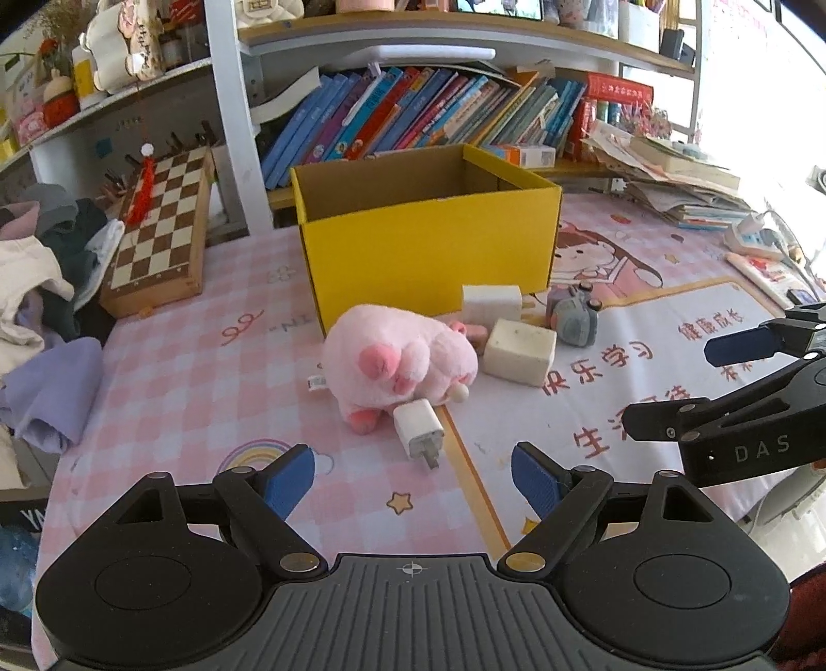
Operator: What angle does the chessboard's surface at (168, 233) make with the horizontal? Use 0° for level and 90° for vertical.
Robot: 25 degrees
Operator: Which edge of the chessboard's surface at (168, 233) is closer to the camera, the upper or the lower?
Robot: lower
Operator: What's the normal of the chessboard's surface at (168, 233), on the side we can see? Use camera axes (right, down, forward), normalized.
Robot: (0.07, -0.43, -0.90)
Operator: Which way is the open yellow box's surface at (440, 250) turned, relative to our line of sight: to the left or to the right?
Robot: right
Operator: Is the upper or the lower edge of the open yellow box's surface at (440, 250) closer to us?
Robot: upper
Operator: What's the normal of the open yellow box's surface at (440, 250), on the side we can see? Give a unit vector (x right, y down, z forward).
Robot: (0.32, 0.60, -0.73)
